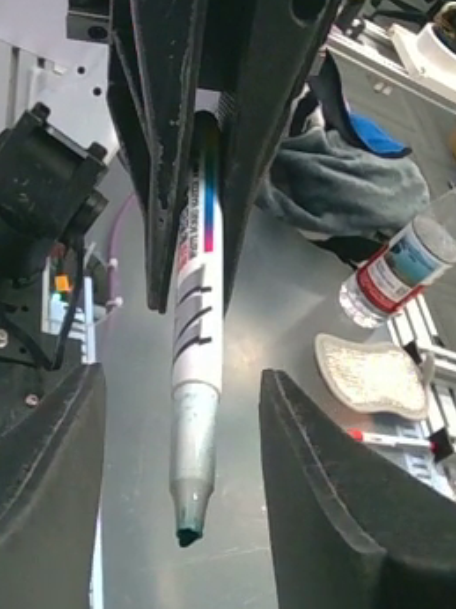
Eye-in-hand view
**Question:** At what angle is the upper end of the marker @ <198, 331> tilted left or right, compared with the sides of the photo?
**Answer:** Right by 2 degrees

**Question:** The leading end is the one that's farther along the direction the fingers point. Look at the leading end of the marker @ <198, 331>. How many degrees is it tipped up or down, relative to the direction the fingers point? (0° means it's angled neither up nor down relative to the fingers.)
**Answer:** Down by 4 degrees

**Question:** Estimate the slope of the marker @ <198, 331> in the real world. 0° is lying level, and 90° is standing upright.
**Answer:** 1 degree

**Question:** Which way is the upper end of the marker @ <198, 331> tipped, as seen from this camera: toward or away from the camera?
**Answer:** Away from the camera

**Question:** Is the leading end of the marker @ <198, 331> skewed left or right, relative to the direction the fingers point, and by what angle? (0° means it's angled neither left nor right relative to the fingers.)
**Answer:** Right by 2 degrees

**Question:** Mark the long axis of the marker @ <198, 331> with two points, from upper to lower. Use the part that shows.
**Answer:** <205, 123> and <190, 546>

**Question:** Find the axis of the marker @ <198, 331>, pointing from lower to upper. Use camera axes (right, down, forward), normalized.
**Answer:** (0.00, -0.74, 0.67)

